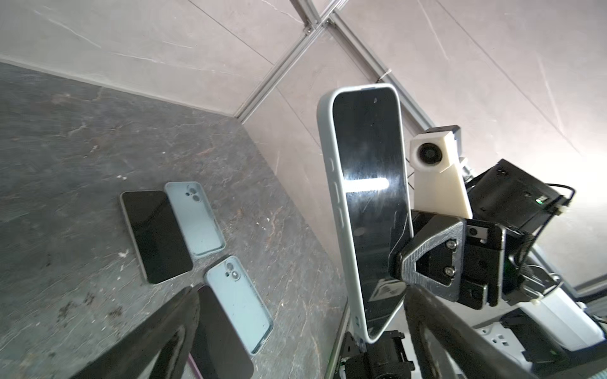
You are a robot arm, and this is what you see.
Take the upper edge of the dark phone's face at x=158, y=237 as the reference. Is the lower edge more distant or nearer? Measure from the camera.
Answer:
nearer
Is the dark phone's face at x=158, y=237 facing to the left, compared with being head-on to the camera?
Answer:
no
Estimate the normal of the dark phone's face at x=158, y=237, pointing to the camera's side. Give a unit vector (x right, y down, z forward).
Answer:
x=0.72, y=-0.58, z=-0.39
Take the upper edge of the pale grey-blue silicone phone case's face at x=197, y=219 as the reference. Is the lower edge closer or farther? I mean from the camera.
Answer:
closer
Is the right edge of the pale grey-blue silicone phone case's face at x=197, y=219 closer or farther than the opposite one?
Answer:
farther
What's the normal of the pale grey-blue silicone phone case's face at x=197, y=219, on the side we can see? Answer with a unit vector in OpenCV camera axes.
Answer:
x=0.73, y=-0.58, z=-0.36
